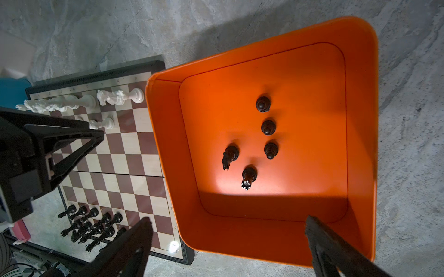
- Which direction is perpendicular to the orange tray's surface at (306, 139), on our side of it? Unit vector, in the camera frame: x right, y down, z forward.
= x=-0.33, y=0.24, z=-0.91
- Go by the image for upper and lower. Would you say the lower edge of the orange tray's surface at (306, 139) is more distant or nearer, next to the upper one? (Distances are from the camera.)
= more distant
